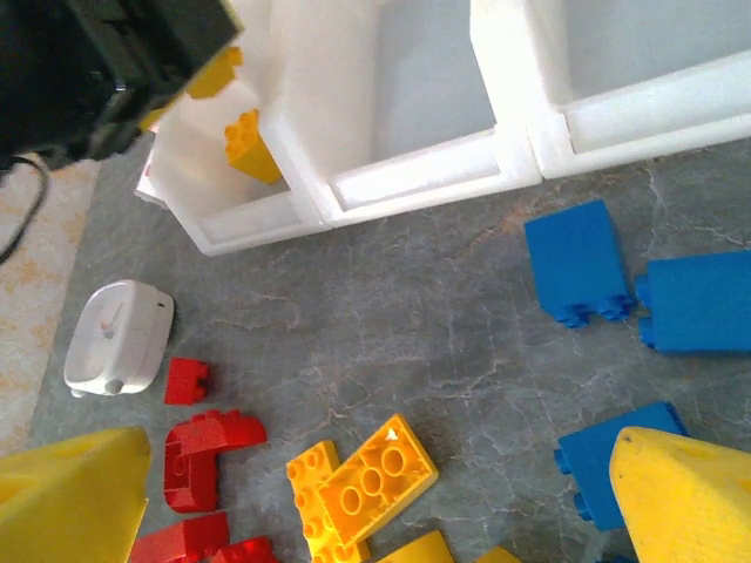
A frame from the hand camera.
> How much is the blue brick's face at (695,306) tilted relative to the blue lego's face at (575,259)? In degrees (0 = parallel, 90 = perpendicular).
0°.
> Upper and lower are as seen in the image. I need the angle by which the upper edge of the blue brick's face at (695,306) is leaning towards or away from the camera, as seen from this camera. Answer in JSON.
{"direction": "away", "degrees": 10}
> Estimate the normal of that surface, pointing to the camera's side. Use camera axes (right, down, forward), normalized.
[-0.59, -0.22, -0.78]
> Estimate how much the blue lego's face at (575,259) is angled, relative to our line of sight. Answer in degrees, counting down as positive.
-15
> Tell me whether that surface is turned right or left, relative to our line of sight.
Left.
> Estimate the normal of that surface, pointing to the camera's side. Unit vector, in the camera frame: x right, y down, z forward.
[-0.59, -0.22, -0.77]
